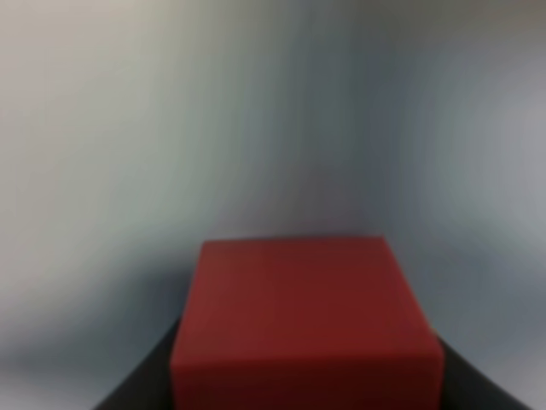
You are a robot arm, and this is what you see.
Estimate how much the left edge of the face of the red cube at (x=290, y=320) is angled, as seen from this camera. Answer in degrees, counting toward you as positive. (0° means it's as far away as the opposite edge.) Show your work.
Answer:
Normal (right, down, forward): [0.00, -0.86, -0.50]
Result: 2
